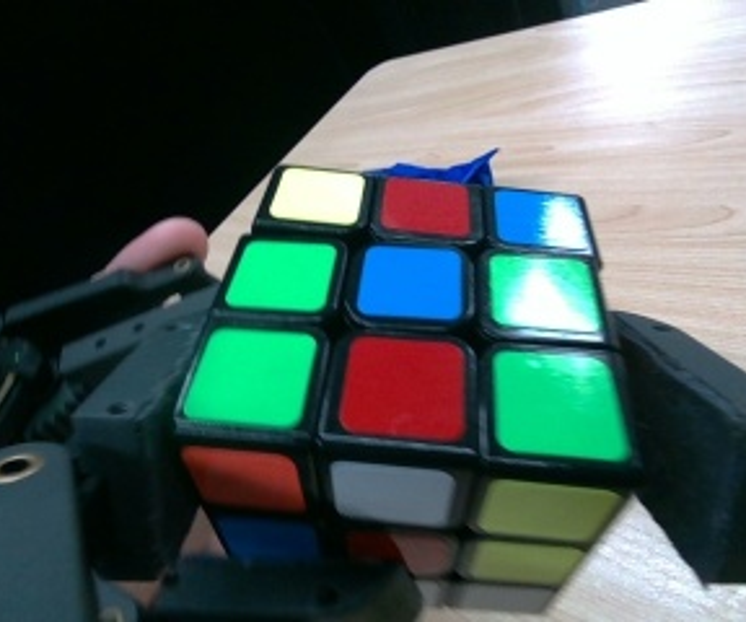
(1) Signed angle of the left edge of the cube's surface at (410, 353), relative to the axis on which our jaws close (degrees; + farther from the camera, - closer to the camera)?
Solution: -1
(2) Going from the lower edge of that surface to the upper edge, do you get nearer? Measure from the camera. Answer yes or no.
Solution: no
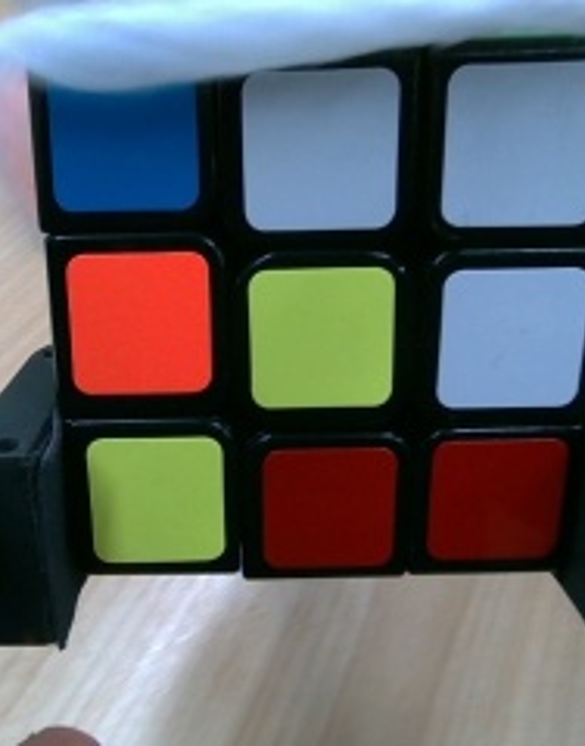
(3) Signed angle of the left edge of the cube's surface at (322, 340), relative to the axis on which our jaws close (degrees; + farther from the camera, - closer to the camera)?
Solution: 1
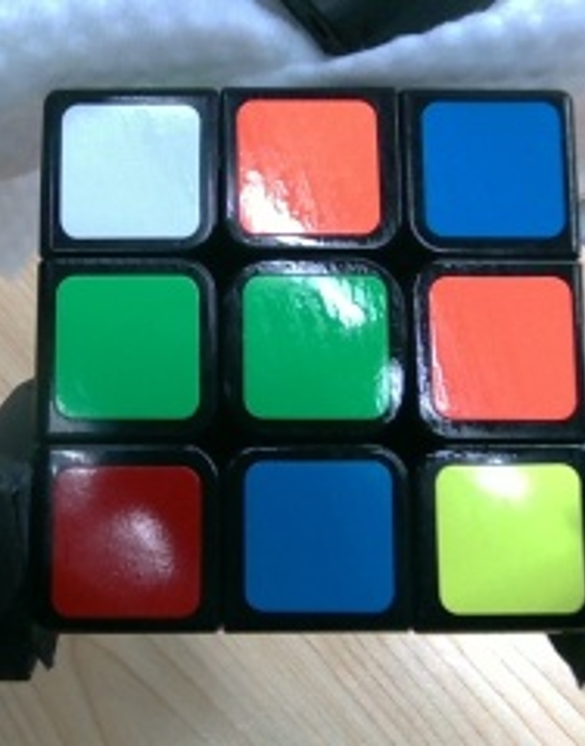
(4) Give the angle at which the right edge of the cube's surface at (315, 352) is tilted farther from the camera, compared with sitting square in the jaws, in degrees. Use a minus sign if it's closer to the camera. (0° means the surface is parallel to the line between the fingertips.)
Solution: -2
